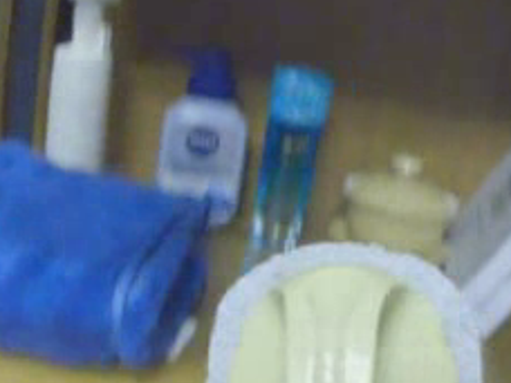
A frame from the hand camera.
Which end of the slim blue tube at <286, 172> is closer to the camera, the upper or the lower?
Upper.
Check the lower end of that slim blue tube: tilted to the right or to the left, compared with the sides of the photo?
Left.
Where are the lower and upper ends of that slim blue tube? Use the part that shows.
<264, 277> and <309, 66>
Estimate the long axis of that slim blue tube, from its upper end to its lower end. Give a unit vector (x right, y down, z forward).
[-0.15, 0.89, 0.42]
